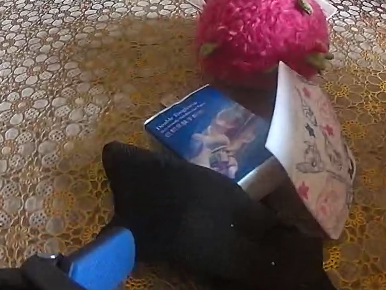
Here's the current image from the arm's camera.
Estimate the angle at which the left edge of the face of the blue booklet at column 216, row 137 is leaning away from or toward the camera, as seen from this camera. Away from the camera by 12 deg.
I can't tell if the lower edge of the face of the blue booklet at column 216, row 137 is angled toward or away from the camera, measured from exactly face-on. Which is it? Toward the camera.
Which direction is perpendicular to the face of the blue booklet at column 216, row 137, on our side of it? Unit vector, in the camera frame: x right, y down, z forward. [-0.18, -0.70, -0.69]
